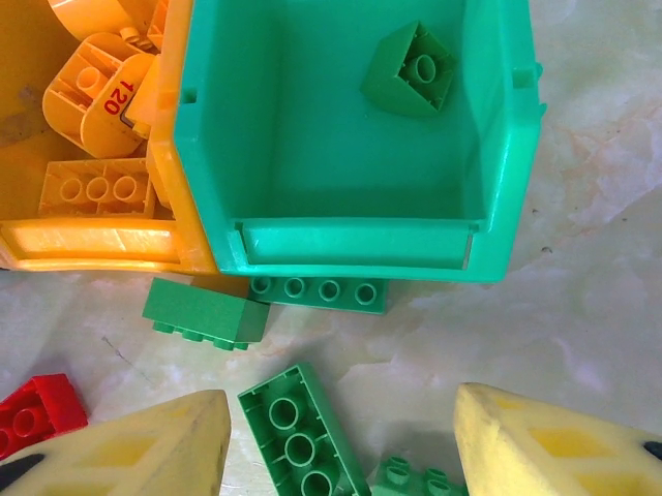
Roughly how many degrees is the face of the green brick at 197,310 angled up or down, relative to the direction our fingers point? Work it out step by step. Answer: Normal (right, down, forward): (-0.20, -0.23, -0.95)
Fingers: (0.01, -0.42, 0.91)
Result: 38° up
